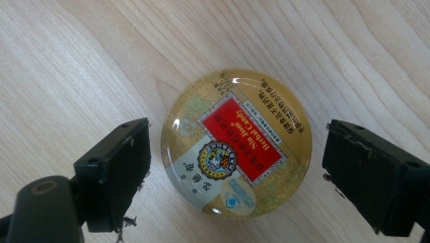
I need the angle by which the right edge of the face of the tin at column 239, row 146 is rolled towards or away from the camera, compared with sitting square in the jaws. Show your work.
Normal (right, down, forward): (0.01, 0.03, -1.00)
Line between the fingertips: (1.00, 0.01, 0.01)
Result: 0°
